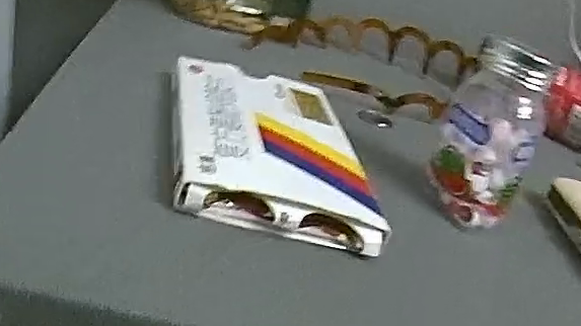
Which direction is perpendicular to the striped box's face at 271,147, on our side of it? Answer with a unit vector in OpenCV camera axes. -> [0.29, -0.89, -0.36]
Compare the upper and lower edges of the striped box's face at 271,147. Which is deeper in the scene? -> the upper edge
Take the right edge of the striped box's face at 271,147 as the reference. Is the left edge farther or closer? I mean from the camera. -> closer
